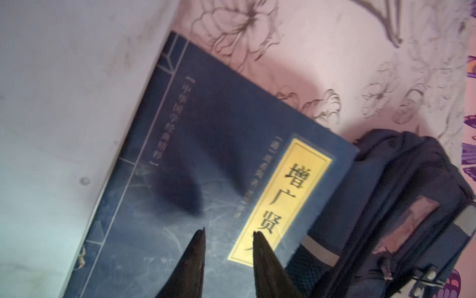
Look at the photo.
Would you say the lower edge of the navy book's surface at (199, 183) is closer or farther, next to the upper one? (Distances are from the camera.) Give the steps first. Normal (right, down, forward): (0.22, 0.25, -0.94)
Result: farther
